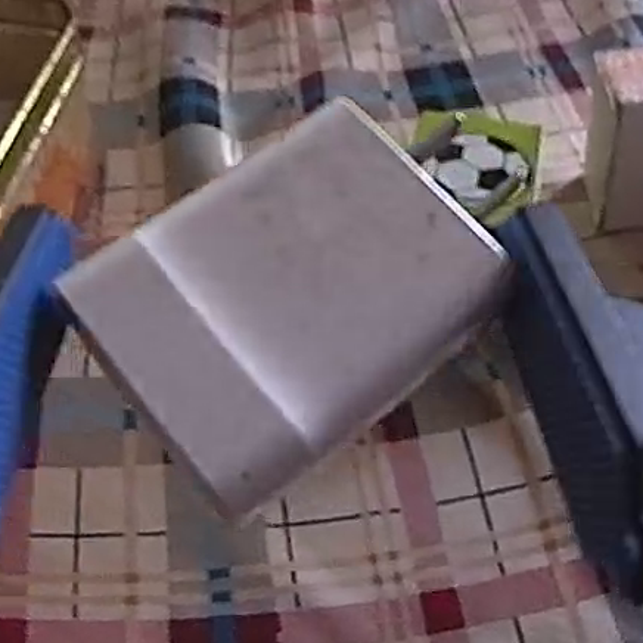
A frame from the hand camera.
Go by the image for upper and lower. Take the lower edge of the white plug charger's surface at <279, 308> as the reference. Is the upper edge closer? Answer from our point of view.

No

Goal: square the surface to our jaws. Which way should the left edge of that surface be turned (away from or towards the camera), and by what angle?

Turn it 5° away from the camera

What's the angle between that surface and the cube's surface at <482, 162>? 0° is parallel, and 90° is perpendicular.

22°

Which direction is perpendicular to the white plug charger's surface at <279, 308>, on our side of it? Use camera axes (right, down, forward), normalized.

[0.13, -0.33, -0.93]

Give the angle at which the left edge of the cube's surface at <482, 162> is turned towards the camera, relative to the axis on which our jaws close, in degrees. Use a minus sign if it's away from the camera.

-3

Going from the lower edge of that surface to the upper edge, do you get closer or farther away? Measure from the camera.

Farther away

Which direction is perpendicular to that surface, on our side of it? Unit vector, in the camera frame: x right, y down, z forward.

[-0.02, -0.64, -0.77]

